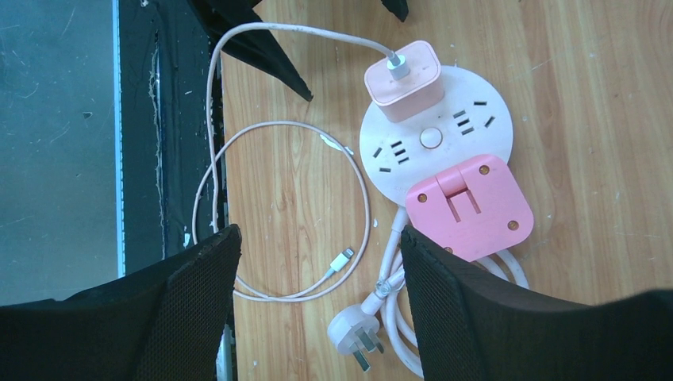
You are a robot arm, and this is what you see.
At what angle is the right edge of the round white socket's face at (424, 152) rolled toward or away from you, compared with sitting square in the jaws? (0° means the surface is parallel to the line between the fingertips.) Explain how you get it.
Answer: Normal (right, down, forward): [-0.33, -0.05, -0.94]
Line between the fingertips: [1.00, 0.00, 0.01]
Result: toward by 20°
